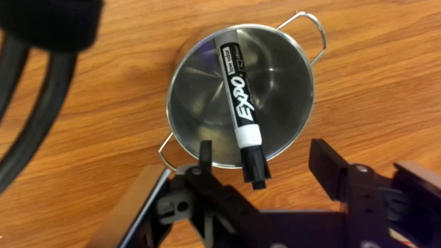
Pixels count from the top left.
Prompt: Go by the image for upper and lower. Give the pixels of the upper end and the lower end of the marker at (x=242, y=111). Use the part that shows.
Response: (x=224, y=32) and (x=260, y=189)

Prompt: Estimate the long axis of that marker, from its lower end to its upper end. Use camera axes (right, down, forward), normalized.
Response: [-0.19, -0.94, 0.27]

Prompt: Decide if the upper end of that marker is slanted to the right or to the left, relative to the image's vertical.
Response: Left

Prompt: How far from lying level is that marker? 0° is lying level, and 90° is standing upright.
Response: 41°

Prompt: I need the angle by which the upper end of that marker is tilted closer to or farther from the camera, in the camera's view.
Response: Farther by 19°

